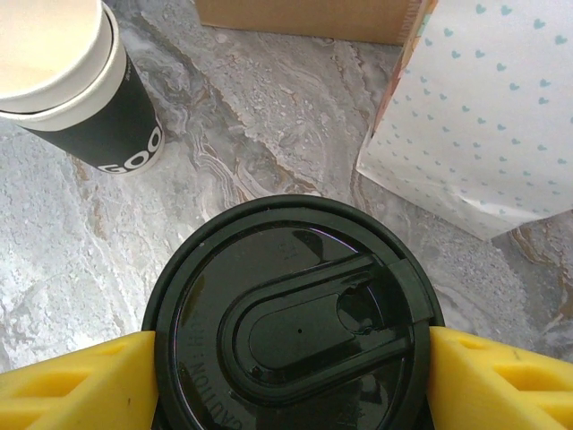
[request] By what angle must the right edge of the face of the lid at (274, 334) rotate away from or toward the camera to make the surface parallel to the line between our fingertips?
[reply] Turn it 4° away from the camera
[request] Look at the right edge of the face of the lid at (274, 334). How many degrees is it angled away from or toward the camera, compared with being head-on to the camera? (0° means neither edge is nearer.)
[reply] 7° toward
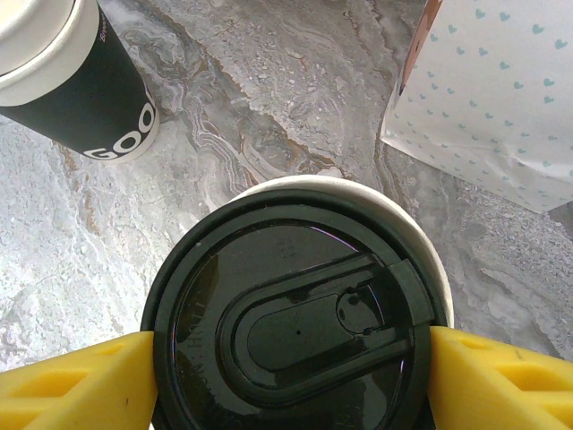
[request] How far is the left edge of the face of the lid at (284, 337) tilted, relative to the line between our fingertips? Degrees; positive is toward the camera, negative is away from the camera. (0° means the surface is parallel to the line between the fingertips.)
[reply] -5
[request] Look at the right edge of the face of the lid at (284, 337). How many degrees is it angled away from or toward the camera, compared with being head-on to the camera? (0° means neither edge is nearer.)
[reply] 6° toward
